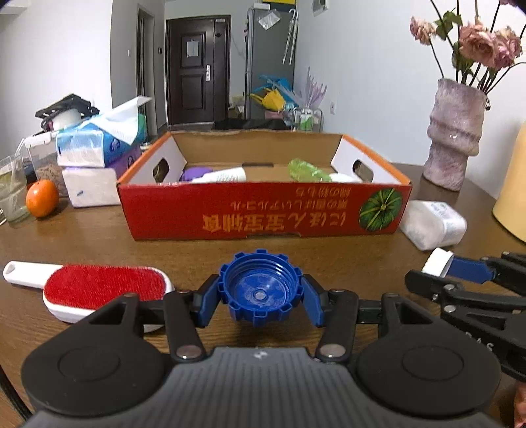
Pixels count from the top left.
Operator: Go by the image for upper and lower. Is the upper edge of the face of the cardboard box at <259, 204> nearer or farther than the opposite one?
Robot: nearer
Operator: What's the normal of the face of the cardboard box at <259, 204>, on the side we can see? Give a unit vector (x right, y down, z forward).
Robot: [0.09, 0.57, -0.82]
